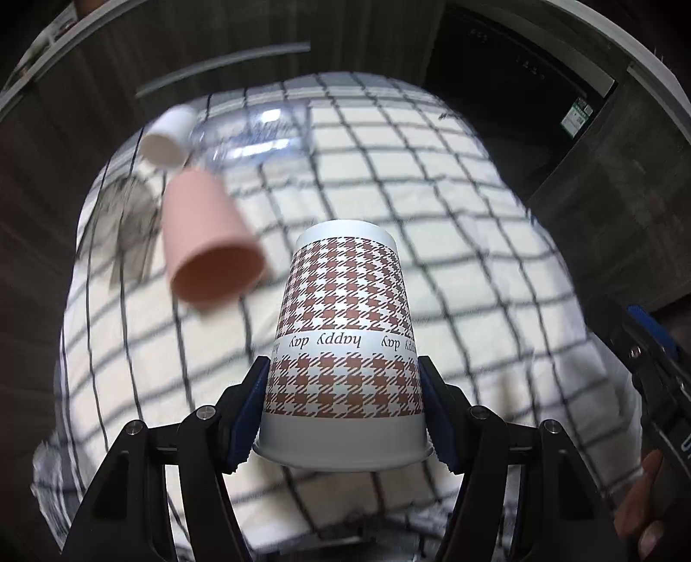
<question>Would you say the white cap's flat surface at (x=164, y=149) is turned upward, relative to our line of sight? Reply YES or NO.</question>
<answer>NO</answer>
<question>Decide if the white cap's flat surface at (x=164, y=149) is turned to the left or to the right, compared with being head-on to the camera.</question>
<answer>To the left.</answer>
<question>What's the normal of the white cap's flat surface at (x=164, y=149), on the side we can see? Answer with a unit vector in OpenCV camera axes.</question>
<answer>x=-0.09, y=0.90, z=-0.43</answer>
